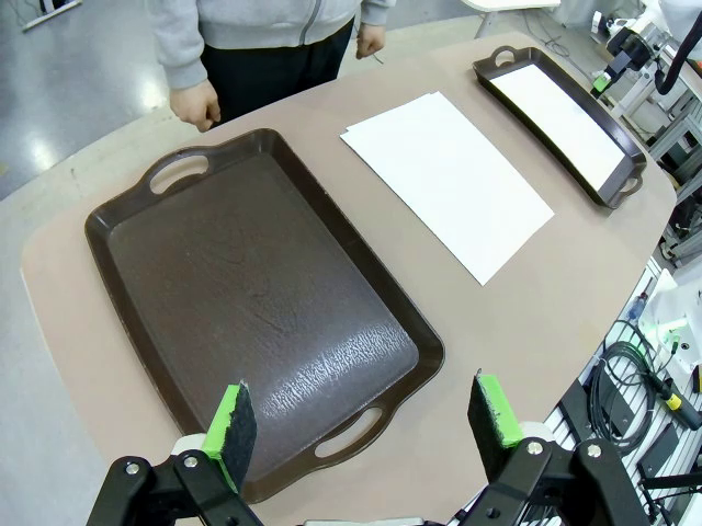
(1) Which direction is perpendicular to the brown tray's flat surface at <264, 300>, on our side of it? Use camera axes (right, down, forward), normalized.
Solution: (0.19, -0.40, -0.90)
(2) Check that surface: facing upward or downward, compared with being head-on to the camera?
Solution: up
